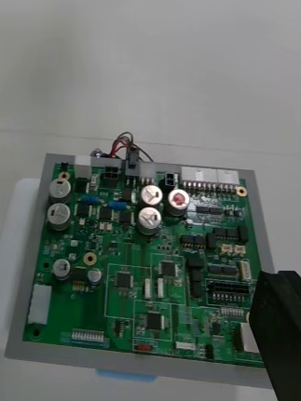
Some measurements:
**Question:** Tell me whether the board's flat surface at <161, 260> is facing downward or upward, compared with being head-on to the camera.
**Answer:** Up.

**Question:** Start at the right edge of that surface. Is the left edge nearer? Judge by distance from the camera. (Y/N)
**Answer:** Y

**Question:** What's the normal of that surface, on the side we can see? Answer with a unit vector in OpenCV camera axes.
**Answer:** [0.12, -0.41, -0.90]

